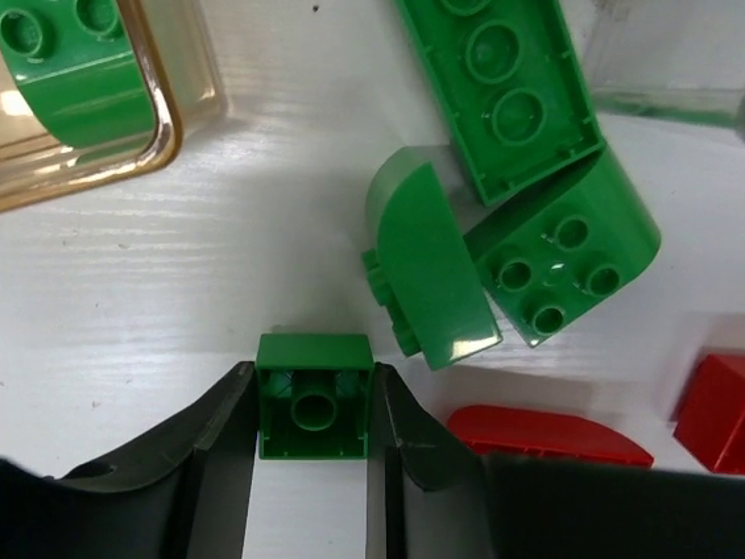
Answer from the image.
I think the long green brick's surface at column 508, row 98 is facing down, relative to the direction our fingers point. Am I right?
No

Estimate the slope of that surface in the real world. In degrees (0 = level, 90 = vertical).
4°

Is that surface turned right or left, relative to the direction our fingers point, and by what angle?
Left by 3°

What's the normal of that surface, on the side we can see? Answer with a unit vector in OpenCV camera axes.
(0.04, 0.36, -0.93)

